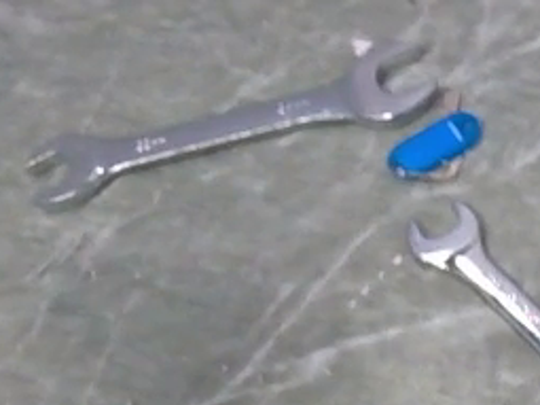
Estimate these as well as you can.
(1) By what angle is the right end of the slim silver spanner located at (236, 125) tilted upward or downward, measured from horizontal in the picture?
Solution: 14° upward
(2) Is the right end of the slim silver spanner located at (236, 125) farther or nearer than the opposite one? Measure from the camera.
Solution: nearer
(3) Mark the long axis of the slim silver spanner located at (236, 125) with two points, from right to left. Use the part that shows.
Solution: (434, 75) and (26, 180)
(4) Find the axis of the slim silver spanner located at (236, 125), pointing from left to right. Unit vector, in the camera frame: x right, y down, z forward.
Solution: [0.91, -0.25, -0.32]
